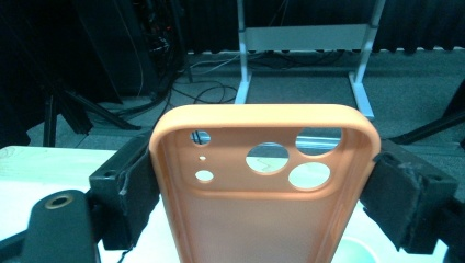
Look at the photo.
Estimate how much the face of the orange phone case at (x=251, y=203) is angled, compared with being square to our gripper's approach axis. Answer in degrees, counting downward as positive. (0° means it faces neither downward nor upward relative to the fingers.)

10

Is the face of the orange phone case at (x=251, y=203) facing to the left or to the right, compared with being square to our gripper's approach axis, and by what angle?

to the left by 2°

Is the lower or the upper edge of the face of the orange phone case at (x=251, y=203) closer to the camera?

the upper edge

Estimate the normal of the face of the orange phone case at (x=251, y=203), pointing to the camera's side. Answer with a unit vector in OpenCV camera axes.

[-0.03, 0.47, -0.88]

